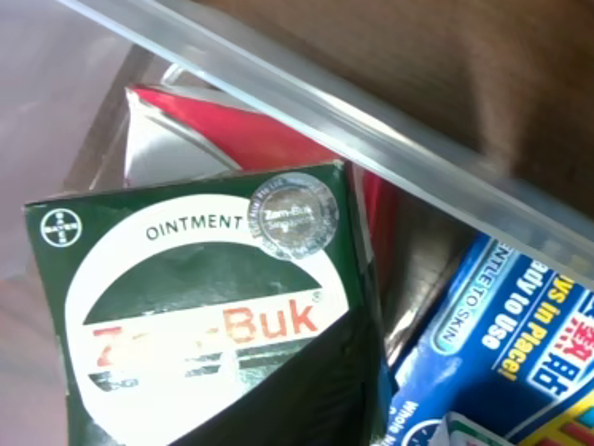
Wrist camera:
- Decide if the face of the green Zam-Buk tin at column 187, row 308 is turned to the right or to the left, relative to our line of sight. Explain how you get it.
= Normal (right, down, forward): x=-0.31, y=0.18, z=-0.93
Result: to the left
